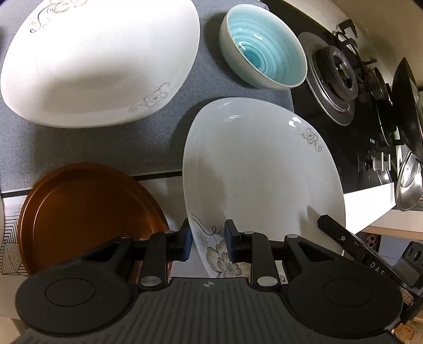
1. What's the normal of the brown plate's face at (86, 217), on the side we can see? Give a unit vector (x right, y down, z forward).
(0.42, -0.02, -0.91)
